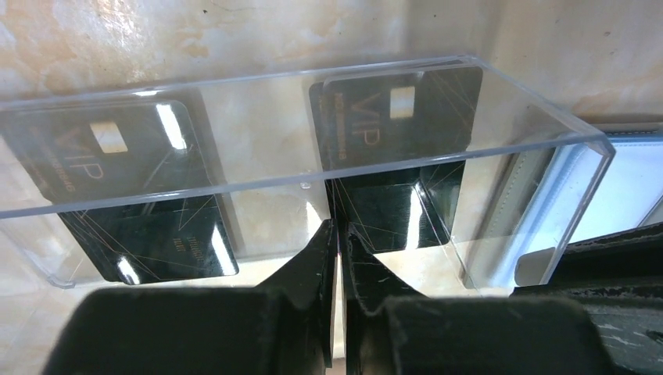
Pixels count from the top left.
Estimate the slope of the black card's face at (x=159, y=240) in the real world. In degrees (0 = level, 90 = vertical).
5 degrees
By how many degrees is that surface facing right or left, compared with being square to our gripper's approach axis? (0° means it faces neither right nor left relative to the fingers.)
Right by 10 degrees
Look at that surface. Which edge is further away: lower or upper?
Lower
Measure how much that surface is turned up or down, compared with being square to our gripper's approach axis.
Up by 16 degrees
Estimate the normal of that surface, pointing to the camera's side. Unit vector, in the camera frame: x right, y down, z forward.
x=0.15, y=0.54, z=-0.83
